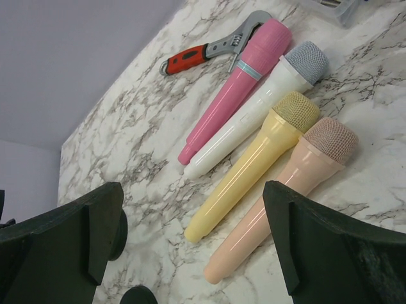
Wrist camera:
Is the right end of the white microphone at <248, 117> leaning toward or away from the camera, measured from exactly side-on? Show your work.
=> Ends: right <318, 48>; left <187, 177>
Axis, left to right (right, down, forward): (0.59, -0.60, -0.54)
Result: Toward.
